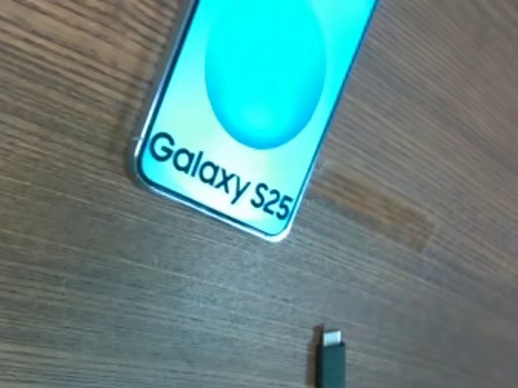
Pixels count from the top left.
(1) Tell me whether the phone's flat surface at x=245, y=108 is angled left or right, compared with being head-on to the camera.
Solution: Right.
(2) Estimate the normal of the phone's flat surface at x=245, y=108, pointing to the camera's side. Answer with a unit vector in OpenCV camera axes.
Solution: x=0.65, y=0.10, z=-0.75
